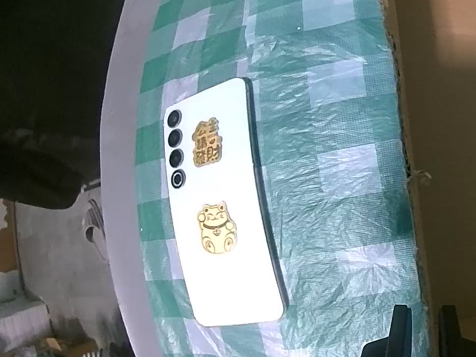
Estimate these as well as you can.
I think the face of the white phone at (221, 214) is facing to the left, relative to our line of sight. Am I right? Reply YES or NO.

YES

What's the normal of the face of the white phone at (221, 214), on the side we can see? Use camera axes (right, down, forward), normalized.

x=-0.47, y=-0.07, z=-0.88

